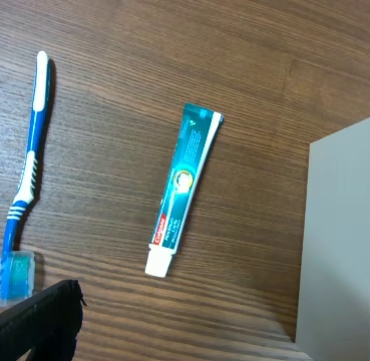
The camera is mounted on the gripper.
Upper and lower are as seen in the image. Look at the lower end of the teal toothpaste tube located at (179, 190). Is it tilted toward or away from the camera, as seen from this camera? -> Toward
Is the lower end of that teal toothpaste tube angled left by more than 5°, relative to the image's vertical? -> Yes
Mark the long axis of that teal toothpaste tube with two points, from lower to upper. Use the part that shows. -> (155, 276) and (203, 108)
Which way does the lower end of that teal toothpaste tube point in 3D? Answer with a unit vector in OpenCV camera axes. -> x=-0.27, y=0.94, z=-0.23
